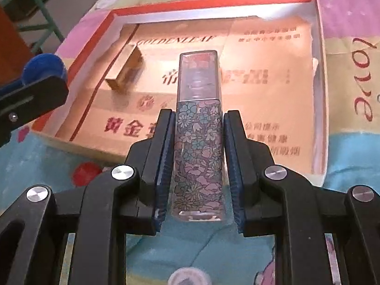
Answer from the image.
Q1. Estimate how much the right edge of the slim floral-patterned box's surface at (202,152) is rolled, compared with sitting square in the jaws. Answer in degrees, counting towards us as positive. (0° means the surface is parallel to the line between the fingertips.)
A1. 5

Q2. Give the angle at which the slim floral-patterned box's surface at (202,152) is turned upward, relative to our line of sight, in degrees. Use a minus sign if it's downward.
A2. 14

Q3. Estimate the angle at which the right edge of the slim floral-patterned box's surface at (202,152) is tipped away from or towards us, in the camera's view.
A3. 5 deg towards

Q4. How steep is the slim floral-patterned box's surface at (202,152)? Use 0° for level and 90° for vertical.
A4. 16 deg

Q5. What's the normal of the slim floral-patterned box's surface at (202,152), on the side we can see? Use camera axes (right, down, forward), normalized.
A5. (-0.13, -0.28, -0.95)

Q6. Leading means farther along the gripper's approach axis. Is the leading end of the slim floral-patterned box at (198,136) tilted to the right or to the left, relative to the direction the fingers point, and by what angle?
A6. 1 deg left

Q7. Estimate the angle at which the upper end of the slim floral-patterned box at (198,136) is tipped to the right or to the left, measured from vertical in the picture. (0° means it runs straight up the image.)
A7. 1 deg left

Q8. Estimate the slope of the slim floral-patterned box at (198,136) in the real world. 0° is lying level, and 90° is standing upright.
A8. 12 deg

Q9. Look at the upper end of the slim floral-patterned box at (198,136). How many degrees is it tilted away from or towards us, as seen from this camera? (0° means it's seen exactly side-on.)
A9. 22 deg away

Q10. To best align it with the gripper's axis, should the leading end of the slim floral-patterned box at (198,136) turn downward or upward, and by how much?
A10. turn it 37 deg down

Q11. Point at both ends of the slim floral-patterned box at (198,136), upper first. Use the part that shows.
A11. (197,50) and (199,221)

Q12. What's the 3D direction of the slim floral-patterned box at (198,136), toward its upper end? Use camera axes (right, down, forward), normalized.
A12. (0.00, -0.95, 0.32)

